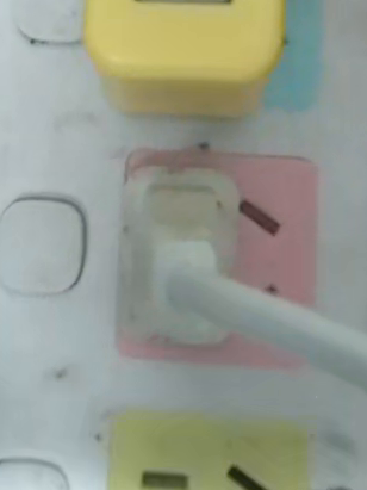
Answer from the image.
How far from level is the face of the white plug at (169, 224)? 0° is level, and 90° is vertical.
5 degrees.

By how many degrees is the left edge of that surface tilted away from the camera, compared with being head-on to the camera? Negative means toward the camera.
2

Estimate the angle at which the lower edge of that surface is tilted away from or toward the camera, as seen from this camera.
Away from the camera by 5 degrees.

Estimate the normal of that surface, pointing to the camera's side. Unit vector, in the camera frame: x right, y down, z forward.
x=-0.02, y=0.12, z=-0.99

